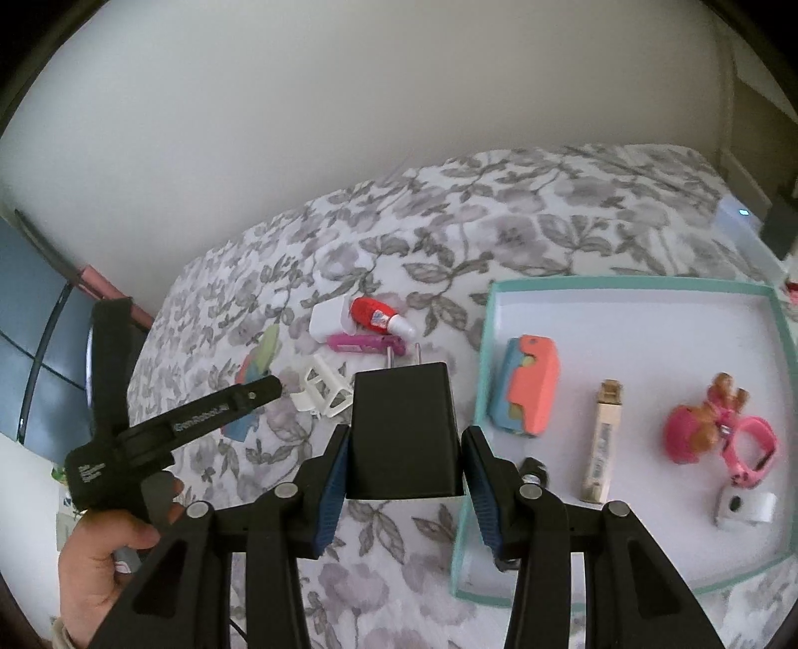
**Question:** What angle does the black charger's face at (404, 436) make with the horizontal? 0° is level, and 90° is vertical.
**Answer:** 13°

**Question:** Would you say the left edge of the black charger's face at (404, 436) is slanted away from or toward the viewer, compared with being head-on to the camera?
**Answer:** away from the viewer

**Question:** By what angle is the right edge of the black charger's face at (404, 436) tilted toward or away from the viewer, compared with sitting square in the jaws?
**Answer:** toward the viewer by 10°

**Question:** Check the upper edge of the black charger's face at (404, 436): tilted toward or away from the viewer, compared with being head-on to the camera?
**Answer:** away from the viewer

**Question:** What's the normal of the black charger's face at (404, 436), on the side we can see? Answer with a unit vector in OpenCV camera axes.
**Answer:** (-0.19, -0.54, -0.82)

